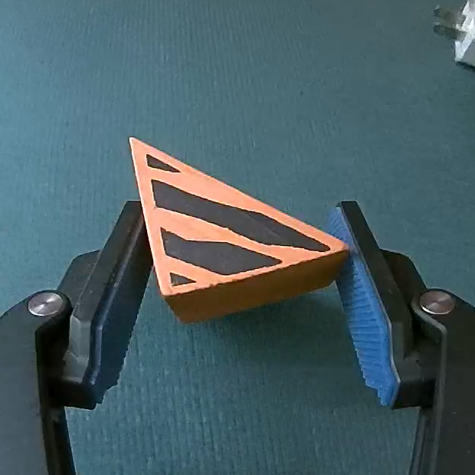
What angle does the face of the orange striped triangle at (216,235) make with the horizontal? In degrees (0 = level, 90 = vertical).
14°

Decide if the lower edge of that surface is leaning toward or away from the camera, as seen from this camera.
Toward

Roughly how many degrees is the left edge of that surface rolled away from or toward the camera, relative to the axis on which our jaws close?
Toward by 5°

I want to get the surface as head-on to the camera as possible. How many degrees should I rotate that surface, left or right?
Turn it left by 4°

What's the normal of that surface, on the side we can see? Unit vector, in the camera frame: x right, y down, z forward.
x=0.09, y=-0.60, z=-0.79

